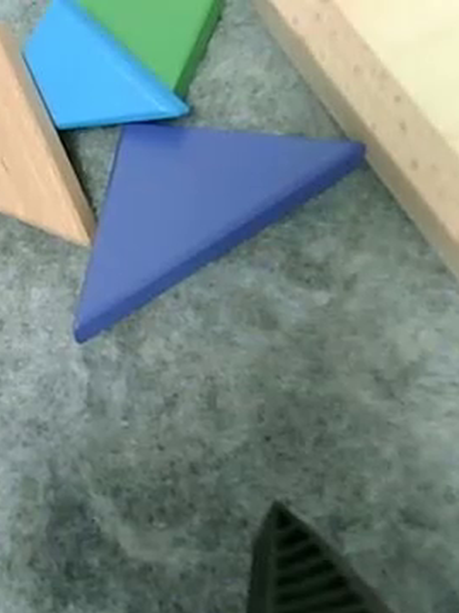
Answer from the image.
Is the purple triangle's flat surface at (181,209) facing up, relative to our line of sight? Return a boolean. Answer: True
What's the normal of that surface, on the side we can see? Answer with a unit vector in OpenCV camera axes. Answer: x=-0.07, y=-0.40, z=-0.91
